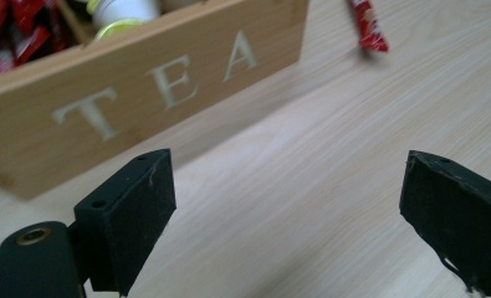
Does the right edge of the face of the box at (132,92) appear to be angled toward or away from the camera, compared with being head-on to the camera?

away

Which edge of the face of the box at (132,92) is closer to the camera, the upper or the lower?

upper

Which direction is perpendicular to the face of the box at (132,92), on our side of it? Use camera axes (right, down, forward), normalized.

x=0.59, y=0.68, z=-0.44

